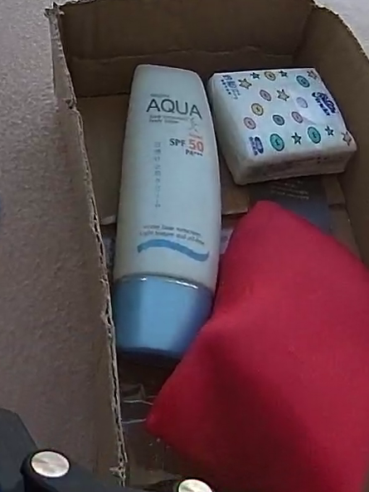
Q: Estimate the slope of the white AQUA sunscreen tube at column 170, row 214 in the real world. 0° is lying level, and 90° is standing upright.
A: 3 deg
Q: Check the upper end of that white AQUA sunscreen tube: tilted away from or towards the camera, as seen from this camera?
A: away from the camera
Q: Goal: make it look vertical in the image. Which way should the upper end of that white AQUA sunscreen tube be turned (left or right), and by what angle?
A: turn it left by 4 deg
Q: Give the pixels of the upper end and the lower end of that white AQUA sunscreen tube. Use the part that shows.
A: column 170, row 65 and column 151, row 362
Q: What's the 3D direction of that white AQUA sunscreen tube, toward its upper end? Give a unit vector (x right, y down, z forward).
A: [0.07, -0.90, 0.42]
